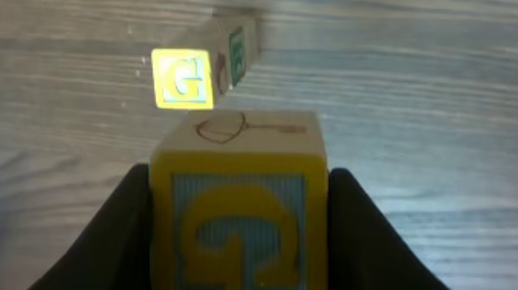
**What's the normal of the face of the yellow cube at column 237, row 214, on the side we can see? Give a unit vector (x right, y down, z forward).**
x=-0.12, y=0.21, z=-0.97

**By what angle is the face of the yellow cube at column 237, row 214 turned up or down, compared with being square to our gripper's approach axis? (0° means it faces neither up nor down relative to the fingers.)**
Up by 27 degrees.

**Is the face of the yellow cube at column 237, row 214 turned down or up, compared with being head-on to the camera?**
Down.

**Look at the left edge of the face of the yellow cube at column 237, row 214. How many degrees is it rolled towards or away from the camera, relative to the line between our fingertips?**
Away by 7 degrees.

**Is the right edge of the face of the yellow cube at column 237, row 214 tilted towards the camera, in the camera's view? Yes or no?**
Yes.

